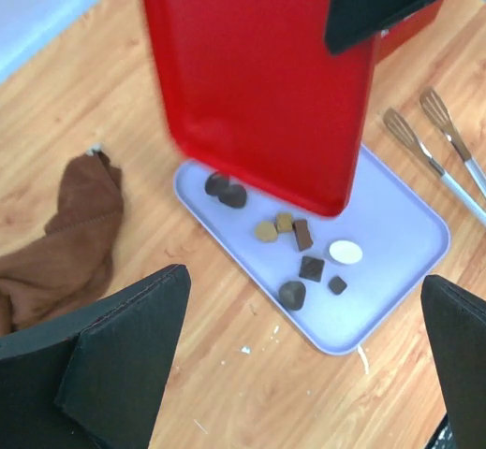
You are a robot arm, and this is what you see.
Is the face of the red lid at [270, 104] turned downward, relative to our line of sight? Yes.
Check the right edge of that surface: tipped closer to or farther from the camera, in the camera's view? Closer to the camera.
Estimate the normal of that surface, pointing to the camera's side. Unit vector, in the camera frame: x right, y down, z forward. [-0.57, 0.60, -0.56]
